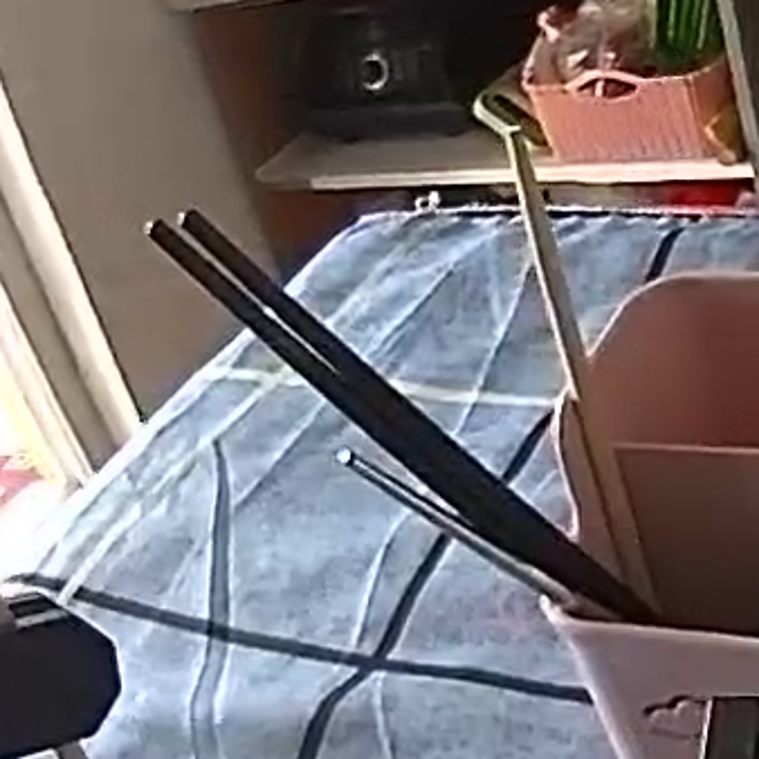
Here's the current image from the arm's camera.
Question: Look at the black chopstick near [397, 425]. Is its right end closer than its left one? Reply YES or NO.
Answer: NO

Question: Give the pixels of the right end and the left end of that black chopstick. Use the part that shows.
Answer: [643, 629] and [160, 215]

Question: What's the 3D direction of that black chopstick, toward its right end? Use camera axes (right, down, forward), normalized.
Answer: (0.70, 0.60, 0.39)

